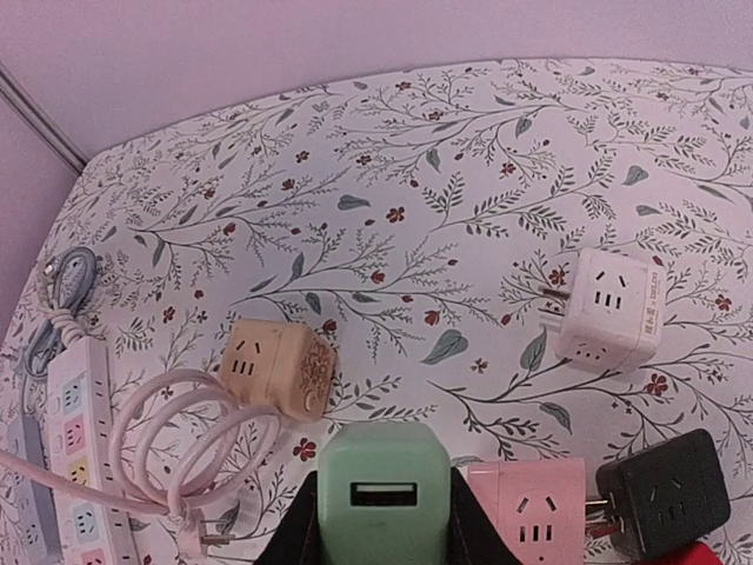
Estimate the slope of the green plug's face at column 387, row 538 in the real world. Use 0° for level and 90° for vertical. 21 degrees
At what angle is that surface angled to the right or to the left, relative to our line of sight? 3 degrees to the right
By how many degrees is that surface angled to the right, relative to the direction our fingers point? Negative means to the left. 2
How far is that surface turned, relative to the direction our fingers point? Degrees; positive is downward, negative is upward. -40
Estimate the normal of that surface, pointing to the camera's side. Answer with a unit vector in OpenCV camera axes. (0.02, -0.26, -0.96)
